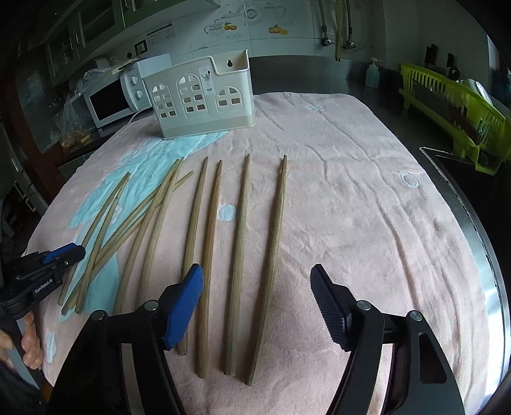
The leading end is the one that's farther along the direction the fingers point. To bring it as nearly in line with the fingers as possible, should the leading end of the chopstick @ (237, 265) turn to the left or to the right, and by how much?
turn it left by 2 degrees
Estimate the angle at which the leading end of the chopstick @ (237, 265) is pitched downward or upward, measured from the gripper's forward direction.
up by 35 degrees
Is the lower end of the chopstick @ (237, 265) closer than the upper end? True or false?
true
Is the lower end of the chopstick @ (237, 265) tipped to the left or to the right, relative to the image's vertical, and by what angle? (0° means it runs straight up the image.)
left by 5 degrees
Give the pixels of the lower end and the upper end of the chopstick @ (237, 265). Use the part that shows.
(230, 375) and (248, 153)
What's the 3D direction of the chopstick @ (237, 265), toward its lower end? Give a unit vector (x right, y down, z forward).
[-0.03, 0.73, -0.68]
